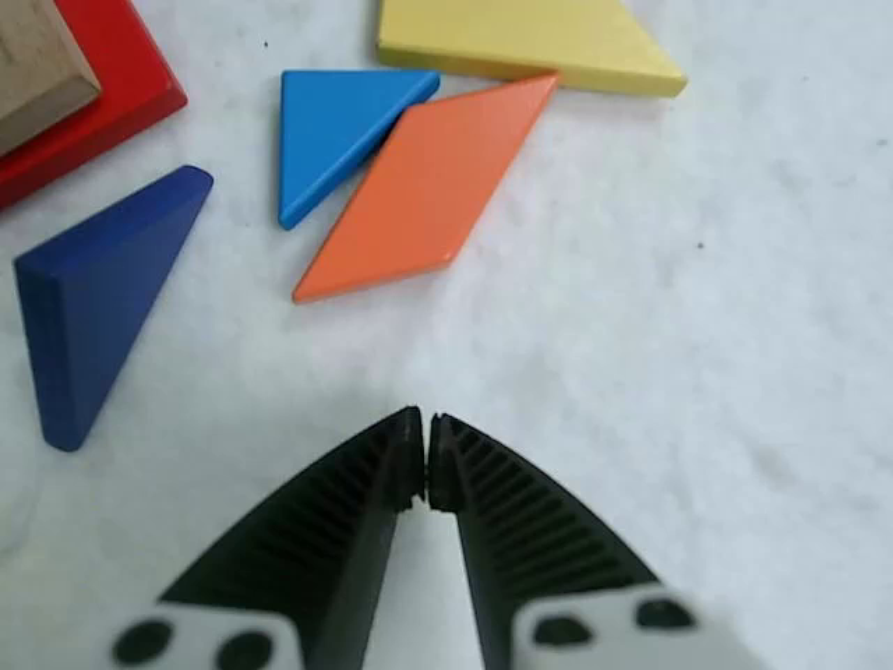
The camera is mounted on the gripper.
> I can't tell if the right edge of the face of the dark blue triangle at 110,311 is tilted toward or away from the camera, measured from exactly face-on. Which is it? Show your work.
Normal (right, down, forward): x=0.91, y=0.39, z=-0.12
Result: away from the camera
